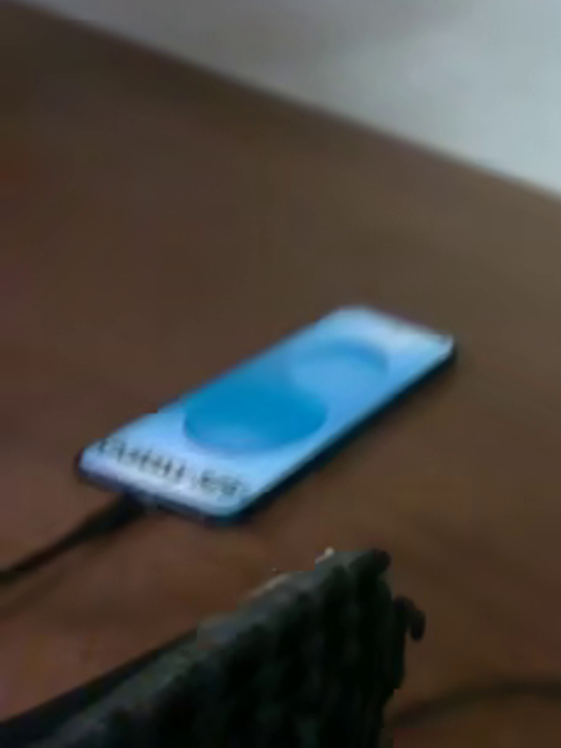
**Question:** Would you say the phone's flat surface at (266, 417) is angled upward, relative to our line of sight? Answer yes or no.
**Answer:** yes

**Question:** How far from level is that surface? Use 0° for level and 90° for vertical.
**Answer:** 1 degree

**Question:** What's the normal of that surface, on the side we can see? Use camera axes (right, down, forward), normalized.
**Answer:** [-0.07, -0.84, -0.54]

